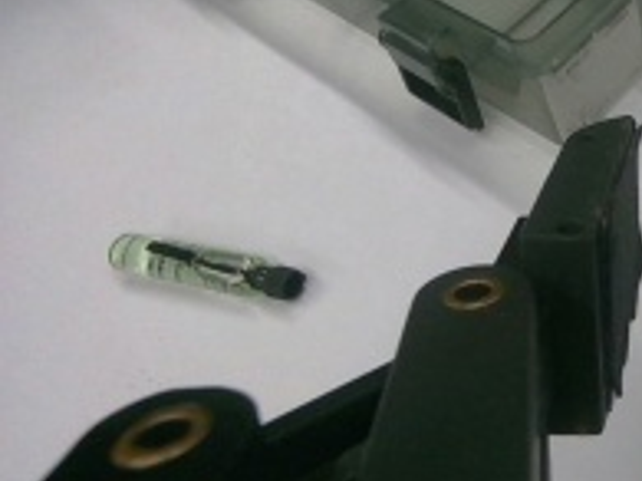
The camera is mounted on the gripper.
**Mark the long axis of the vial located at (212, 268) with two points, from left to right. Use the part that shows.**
(110, 249) and (303, 286)

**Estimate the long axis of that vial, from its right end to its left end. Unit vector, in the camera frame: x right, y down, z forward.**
x=-0.76, y=-0.17, z=0.63

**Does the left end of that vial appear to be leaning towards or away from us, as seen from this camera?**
away

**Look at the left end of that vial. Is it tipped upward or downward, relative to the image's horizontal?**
up

